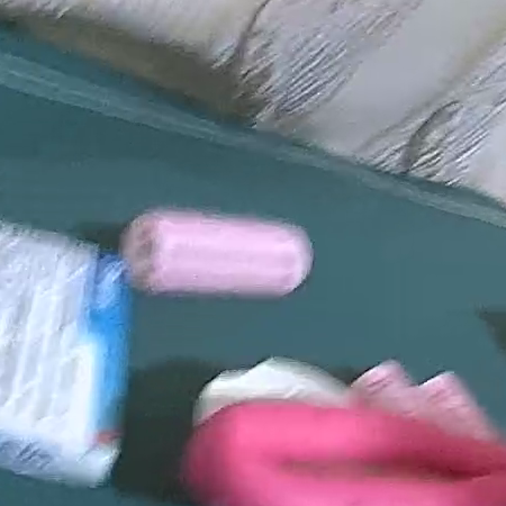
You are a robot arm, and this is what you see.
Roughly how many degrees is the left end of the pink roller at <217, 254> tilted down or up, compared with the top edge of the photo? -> up by 3 deg
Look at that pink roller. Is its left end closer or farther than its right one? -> closer
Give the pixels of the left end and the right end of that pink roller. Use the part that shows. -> <123, 250> and <311, 261>
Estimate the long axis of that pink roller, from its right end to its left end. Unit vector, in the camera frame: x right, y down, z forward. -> (-0.77, -0.04, -0.63)
